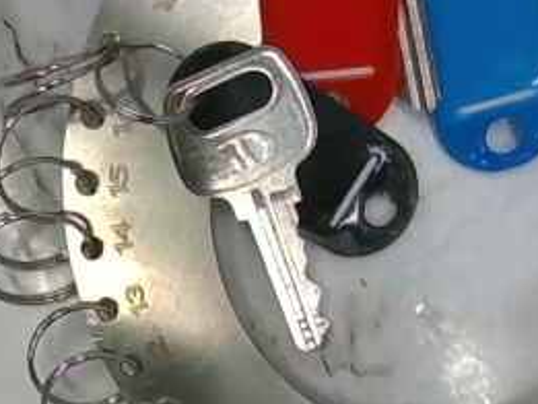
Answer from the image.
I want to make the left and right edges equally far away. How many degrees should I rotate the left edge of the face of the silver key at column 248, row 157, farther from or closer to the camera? Turn it farther from the camera by 1 deg
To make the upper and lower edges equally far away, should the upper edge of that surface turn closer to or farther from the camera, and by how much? Turn it farther from the camera by 7 deg
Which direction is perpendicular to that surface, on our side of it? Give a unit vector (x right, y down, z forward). x=0.04, y=0.18, z=-0.98
